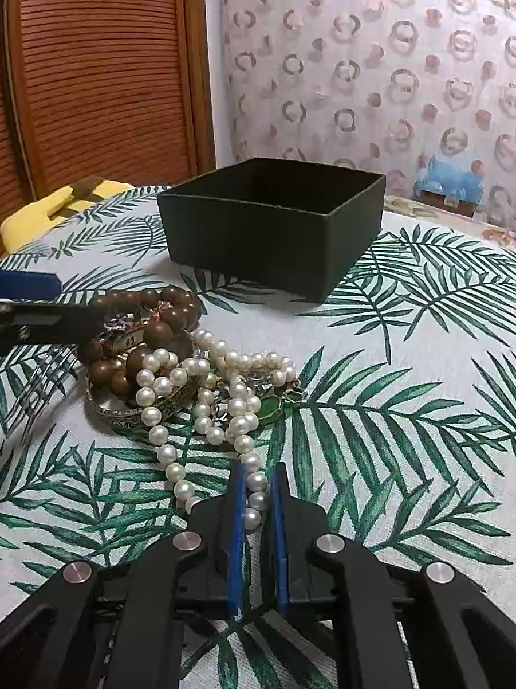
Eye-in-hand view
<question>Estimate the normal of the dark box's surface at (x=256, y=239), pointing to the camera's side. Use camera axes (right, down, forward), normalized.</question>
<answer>(-0.53, 0.60, -0.61)</answer>
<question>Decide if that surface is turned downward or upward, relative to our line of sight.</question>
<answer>down</answer>
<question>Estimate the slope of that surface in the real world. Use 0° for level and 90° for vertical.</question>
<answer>89°</answer>
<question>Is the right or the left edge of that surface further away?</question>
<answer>left</answer>
